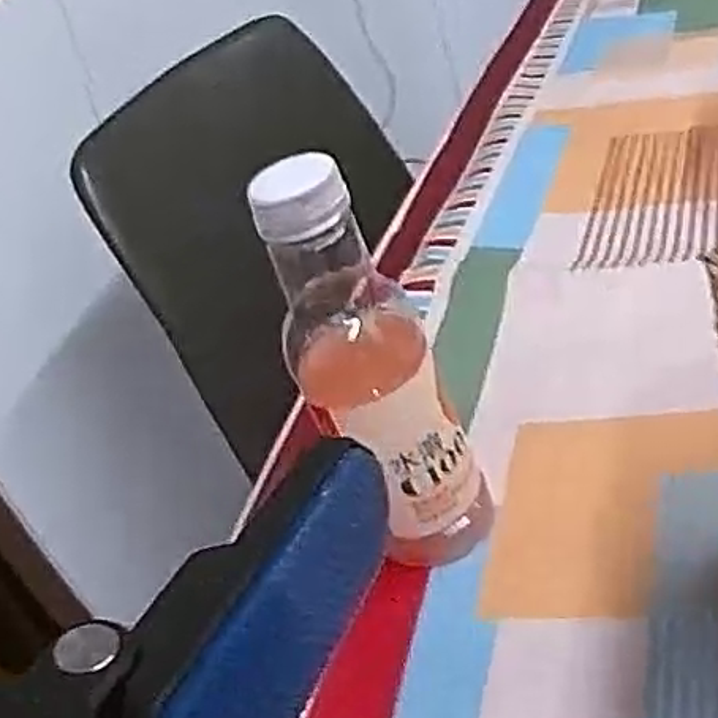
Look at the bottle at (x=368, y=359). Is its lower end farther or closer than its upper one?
farther
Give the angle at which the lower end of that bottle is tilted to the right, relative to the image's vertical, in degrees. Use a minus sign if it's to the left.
25
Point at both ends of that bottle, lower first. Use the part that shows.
(x=467, y=553) and (x=283, y=159)
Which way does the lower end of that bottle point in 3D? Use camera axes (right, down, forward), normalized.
[0.39, 0.82, 0.43]
